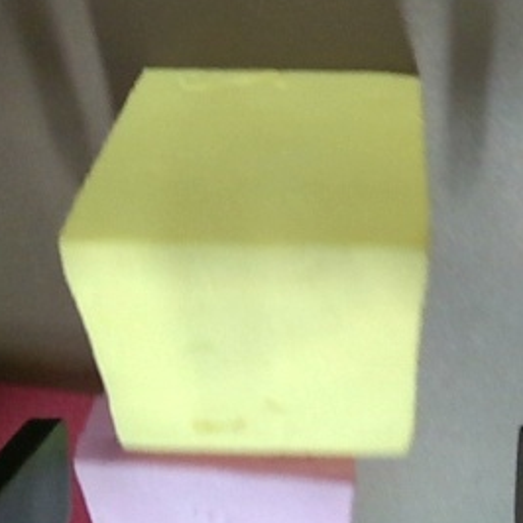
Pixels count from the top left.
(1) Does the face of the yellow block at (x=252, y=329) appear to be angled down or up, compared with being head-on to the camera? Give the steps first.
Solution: Normal (right, down, forward): (-0.13, 0.66, -0.74)
Result: down
